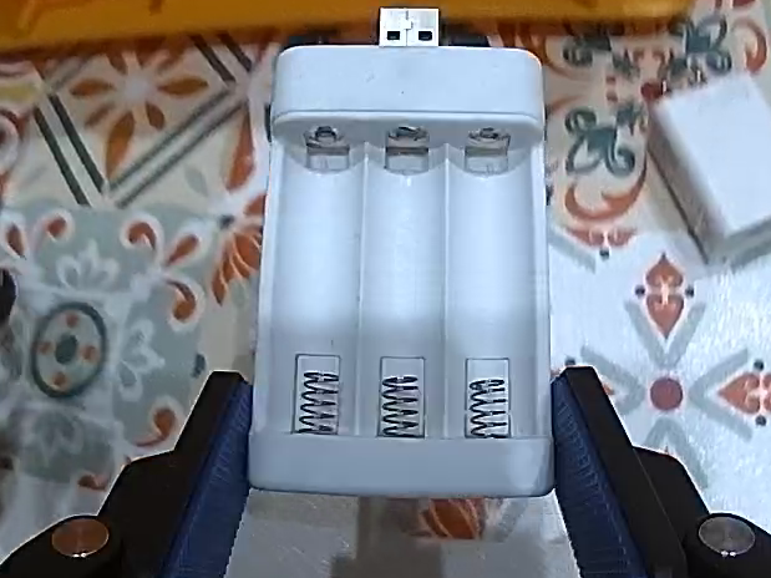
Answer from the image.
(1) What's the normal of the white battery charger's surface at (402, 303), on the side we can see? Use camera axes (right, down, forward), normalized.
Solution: x=-0.05, y=-0.26, z=-0.97
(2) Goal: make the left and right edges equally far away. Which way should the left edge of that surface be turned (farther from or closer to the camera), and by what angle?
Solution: turn it 1° closer to the camera
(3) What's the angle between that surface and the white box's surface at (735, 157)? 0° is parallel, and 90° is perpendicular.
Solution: 8°
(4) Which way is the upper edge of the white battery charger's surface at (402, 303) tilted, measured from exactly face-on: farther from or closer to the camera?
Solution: farther
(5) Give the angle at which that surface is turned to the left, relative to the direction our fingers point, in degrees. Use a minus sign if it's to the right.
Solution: 2
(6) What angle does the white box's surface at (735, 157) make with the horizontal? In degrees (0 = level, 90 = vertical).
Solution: 2°
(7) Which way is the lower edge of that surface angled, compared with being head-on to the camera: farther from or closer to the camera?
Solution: closer
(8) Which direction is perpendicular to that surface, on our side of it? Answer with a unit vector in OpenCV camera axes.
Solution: x=-0.17, y=-0.31, z=-0.93
